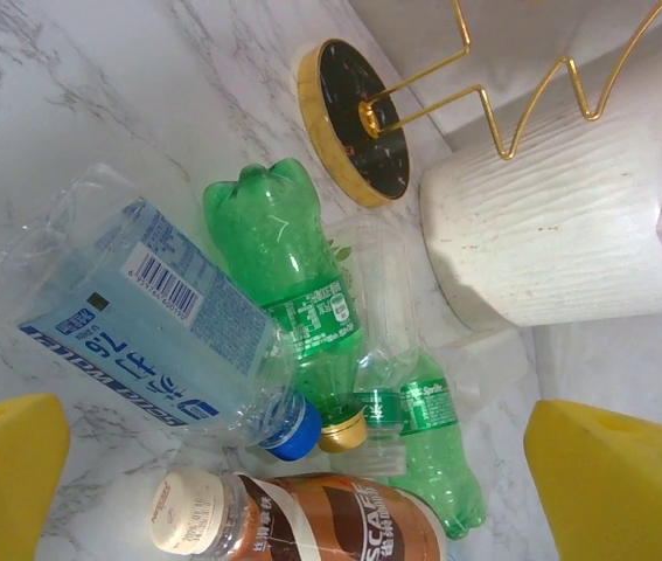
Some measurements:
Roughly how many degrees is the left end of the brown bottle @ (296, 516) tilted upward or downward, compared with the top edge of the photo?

1° upward.

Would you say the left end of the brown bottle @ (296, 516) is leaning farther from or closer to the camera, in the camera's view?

Closer to the camera.

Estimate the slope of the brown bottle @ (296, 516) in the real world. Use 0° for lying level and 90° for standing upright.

15°.

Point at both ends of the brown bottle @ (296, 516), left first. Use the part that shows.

(151, 513) and (443, 518)

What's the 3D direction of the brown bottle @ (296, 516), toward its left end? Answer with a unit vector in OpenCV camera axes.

[-0.79, -0.27, -0.56]

